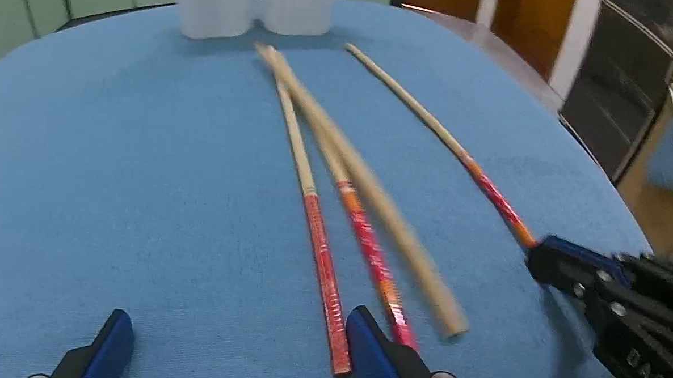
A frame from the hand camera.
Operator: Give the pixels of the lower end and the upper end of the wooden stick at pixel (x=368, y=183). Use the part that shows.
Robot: (x=459, y=334) and (x=257, y=44)
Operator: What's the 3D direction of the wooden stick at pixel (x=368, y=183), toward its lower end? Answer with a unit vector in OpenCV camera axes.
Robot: (0.45, 0.70, -0.55)
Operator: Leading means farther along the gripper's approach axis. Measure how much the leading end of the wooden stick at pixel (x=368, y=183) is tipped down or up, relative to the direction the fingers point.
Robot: 37° up
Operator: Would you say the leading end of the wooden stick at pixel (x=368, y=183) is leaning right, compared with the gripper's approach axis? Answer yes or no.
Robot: No
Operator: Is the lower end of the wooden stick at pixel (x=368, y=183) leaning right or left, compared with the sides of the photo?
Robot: Right
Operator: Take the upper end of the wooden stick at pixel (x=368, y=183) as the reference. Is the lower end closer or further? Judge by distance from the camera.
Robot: Closer
